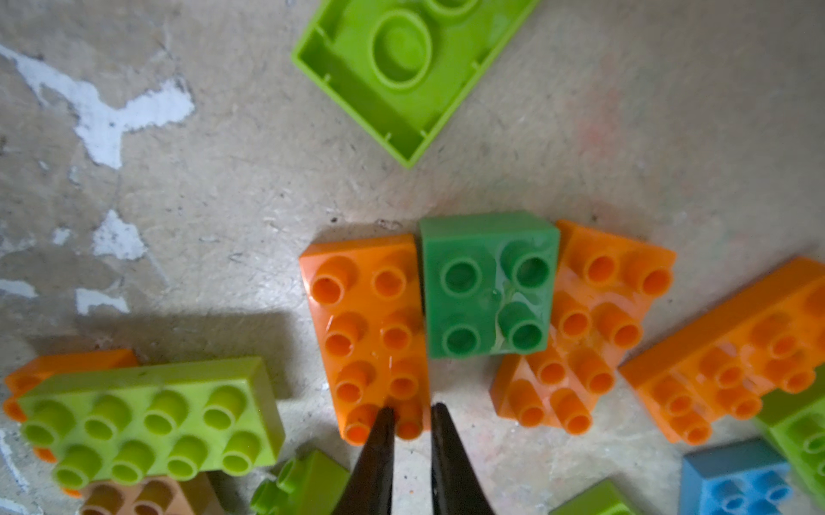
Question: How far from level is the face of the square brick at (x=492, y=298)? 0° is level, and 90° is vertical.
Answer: 4 degrees.

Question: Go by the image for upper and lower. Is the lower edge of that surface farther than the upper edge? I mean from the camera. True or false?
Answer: True.

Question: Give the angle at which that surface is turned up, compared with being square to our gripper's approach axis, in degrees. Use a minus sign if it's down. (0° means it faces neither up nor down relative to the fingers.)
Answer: 9

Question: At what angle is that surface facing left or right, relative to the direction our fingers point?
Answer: 0 degrees.

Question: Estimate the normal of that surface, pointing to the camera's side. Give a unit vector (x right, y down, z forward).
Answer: [0.00, 0.31, -0.95]

